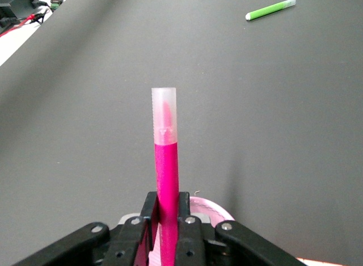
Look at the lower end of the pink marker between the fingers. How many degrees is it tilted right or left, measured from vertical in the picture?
2° right
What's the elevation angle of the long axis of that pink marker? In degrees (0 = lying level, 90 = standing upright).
43°
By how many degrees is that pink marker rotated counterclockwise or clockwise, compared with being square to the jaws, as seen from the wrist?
1° counterclockwise
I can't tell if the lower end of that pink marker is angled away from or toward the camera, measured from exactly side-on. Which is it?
away
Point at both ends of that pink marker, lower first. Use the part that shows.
column 171, row 265 and column 163, row 88
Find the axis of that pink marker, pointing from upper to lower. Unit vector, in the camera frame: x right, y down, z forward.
[0.03, 0.99, 0.10]
